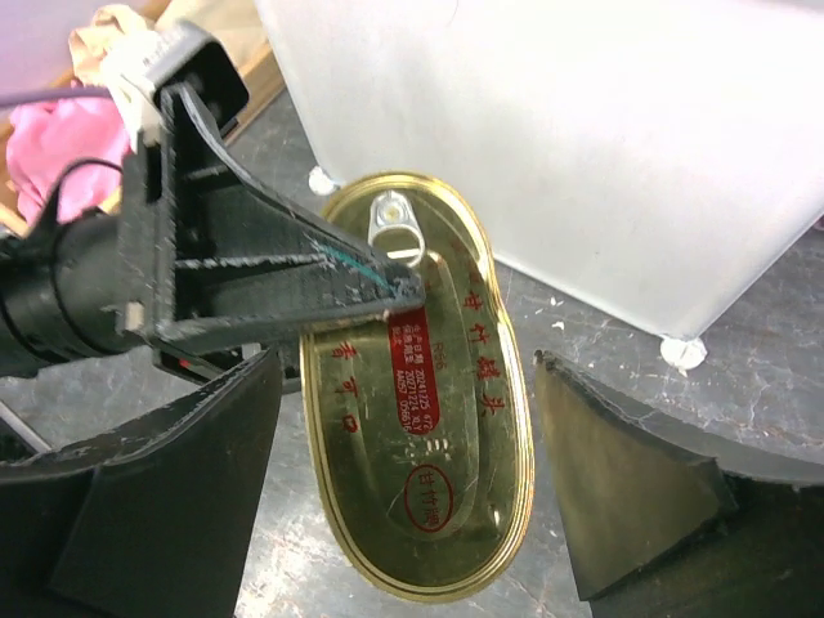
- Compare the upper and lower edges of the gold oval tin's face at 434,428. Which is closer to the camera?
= The lower edge.
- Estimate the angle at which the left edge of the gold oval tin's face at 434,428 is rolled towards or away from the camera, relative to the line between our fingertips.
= 5 degrees away from the camera.
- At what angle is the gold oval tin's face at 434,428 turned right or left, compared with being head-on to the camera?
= 2 degrees left.
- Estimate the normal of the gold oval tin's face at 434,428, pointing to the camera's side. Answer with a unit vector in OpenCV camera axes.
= [-0.08, -0.36, -0.93]
